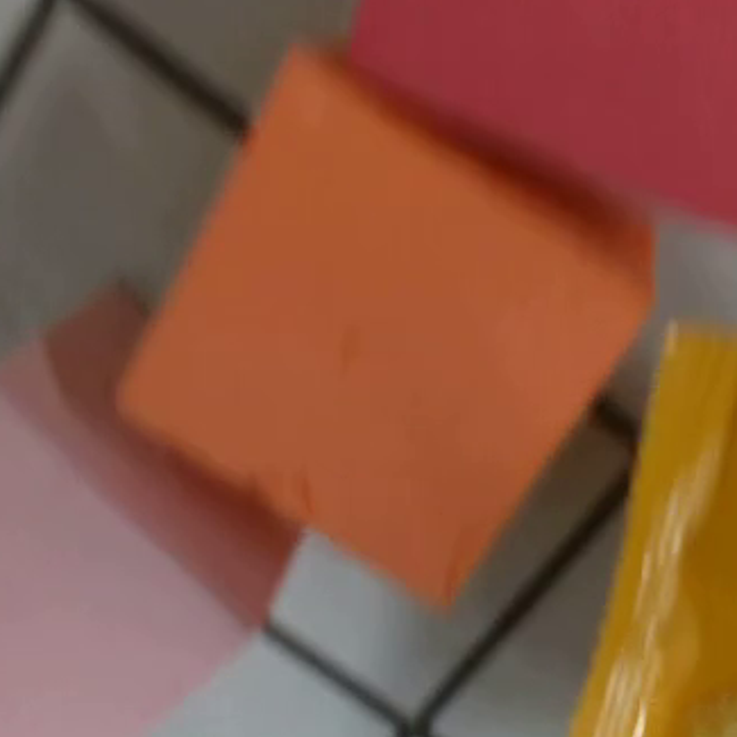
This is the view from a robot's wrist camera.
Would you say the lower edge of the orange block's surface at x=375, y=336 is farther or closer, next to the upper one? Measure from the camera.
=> Farther
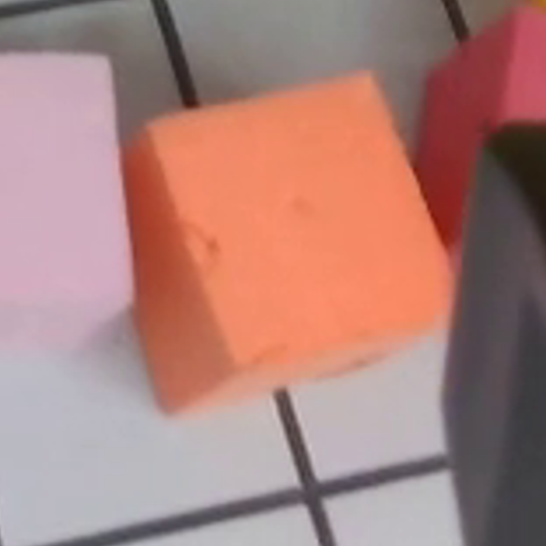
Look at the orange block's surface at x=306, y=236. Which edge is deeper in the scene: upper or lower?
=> The upper edge
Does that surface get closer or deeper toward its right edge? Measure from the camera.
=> Deeper
